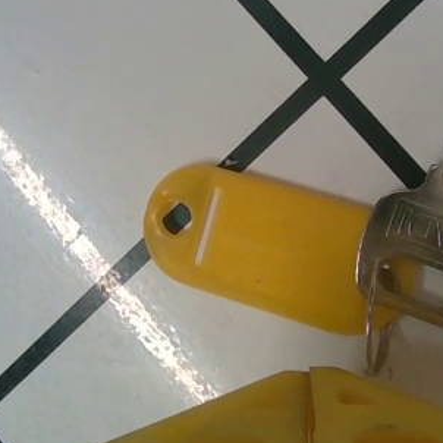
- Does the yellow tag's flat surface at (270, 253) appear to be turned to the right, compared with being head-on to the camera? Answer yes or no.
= No
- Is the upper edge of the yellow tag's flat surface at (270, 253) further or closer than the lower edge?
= Closer
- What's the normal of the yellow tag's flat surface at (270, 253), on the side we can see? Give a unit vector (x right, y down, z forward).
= [-0.34, 0.11, -0.93]
